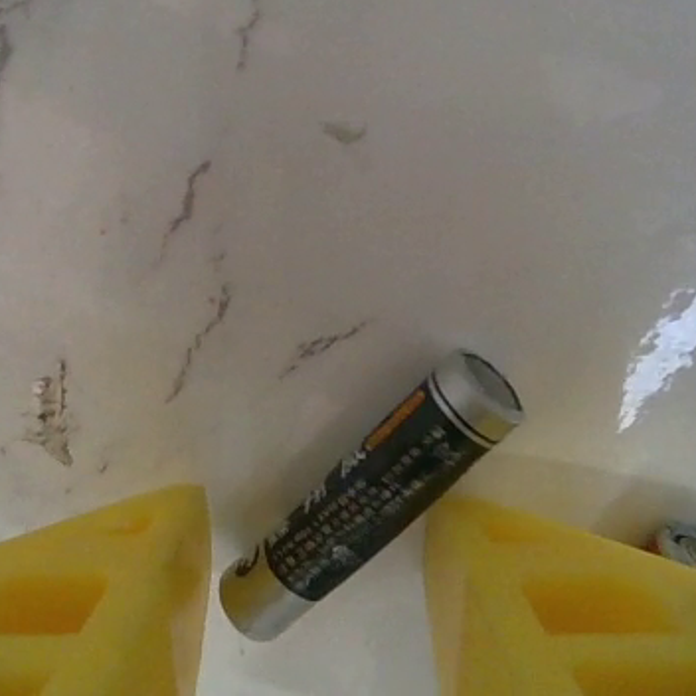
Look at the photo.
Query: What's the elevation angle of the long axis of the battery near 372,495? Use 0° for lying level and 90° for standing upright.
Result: 2 deg
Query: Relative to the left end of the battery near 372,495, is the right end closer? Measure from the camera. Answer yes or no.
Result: yes
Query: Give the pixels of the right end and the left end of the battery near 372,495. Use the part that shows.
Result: 498,371 and 236,627
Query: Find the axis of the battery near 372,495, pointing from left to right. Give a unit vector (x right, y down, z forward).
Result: (0.62, -0.67, -0.41)
